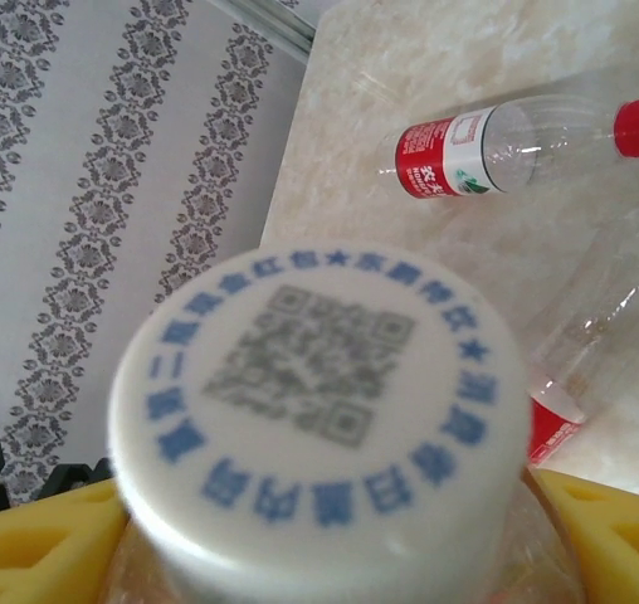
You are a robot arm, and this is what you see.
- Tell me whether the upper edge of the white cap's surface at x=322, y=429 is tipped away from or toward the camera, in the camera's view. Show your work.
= Normal (right, down, forward): (-0.06, -0.66, -0.75)
Result: Away from the camera.
